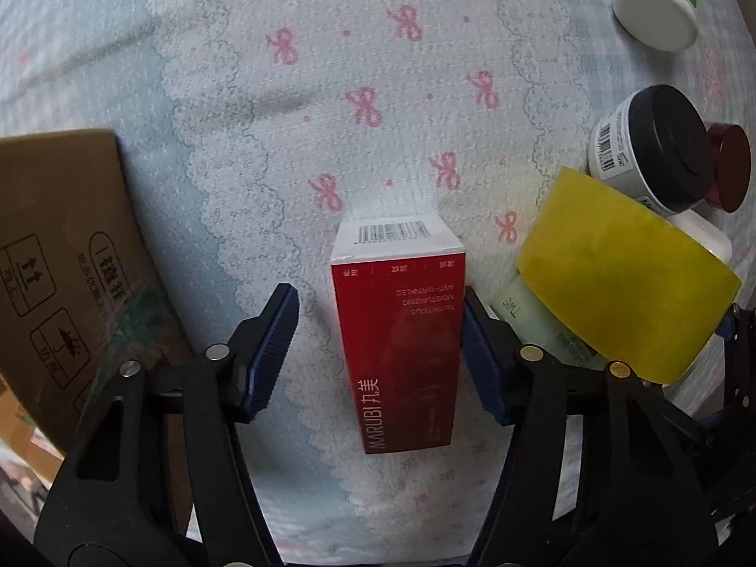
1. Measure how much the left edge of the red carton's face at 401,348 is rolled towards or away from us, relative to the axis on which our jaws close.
Towards by 2 deg
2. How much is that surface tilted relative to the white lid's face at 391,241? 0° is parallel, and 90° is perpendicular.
89 deg
